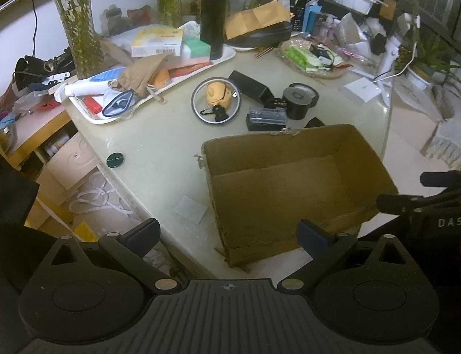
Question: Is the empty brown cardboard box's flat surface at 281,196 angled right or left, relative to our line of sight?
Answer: Right

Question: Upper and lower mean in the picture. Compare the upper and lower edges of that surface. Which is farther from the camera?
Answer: Upper

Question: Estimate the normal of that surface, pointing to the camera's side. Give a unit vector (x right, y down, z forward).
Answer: [0.07, -0.52, -0.85]

